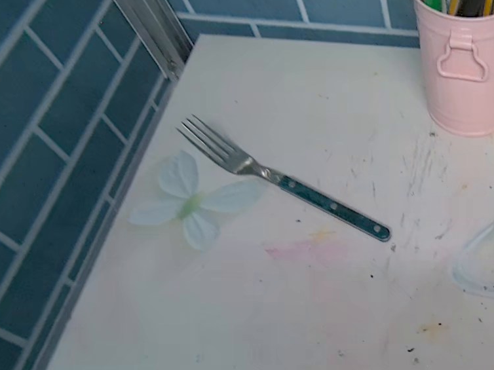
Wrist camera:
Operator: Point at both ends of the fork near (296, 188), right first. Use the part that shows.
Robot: (390, 235) and (177, 130)
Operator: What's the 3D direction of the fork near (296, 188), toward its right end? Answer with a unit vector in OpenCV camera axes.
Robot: [0.64, 0.32, -0.70]
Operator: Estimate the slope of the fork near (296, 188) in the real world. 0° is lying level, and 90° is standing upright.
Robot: 2°
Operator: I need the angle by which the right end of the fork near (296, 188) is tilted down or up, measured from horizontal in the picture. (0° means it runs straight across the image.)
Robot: 26° down
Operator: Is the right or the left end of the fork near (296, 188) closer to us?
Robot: the right end
